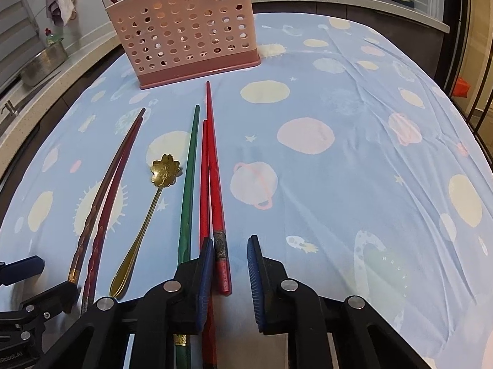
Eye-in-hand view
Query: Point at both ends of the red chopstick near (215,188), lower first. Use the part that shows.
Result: (225,295) and (207,81)
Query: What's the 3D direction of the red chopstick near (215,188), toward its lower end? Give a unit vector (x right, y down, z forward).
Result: (0.15, 0.79, -0.59)
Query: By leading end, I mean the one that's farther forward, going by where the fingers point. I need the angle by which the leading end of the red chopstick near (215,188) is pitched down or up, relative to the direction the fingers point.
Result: Up by 39 degrees.
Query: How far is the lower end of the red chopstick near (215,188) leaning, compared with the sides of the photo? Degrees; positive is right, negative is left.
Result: 5
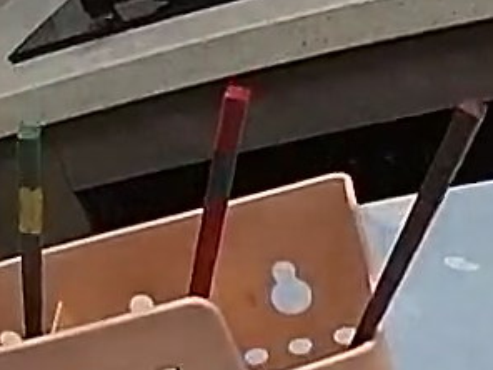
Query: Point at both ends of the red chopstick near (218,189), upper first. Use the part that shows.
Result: (239,82) and (199,297)
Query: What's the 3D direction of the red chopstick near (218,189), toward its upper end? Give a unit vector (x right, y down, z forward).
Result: (0.16, -0.80, -0.58)
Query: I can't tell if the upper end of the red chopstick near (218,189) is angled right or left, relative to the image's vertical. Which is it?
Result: Right.
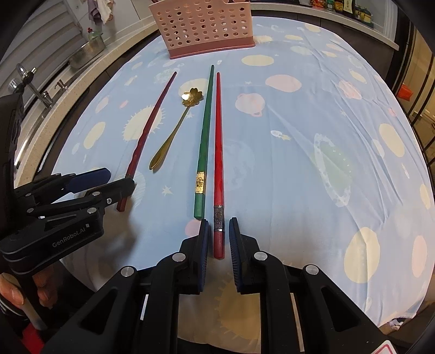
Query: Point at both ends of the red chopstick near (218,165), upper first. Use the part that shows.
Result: (218,72) and (219,259)
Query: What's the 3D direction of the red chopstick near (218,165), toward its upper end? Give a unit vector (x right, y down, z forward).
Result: (0.00, -0.89, 0.46)
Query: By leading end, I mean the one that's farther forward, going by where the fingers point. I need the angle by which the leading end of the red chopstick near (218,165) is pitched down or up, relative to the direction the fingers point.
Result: Up by 50 degrees.
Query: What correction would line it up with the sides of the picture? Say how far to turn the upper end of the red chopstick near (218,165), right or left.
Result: 0 degrees.
